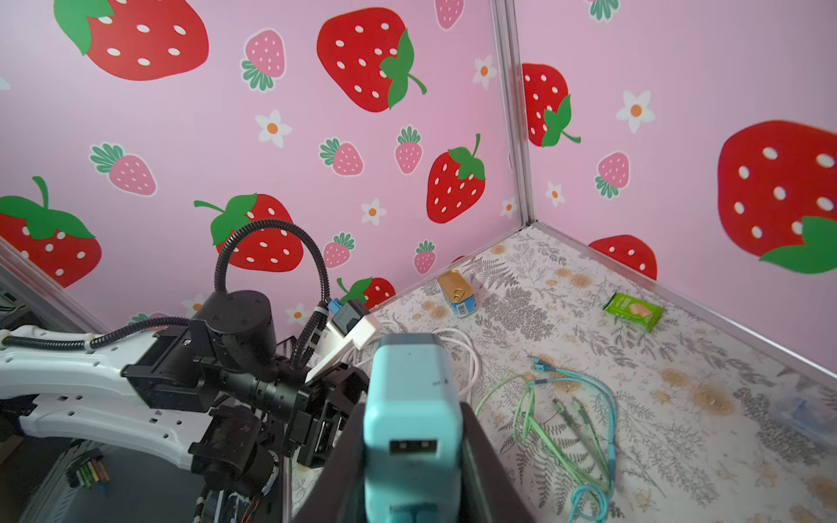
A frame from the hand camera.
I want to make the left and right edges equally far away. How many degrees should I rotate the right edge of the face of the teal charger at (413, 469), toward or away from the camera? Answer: turn it 1° toward the camera
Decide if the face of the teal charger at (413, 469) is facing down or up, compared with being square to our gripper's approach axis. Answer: up
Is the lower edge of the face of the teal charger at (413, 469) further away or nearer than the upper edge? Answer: further away
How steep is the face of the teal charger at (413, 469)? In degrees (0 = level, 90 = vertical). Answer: 67°
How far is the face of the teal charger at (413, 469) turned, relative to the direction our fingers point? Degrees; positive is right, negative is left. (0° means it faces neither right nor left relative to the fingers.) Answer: 0
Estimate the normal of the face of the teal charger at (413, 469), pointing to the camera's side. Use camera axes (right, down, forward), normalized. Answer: [0.02, 0.18, -0.98]
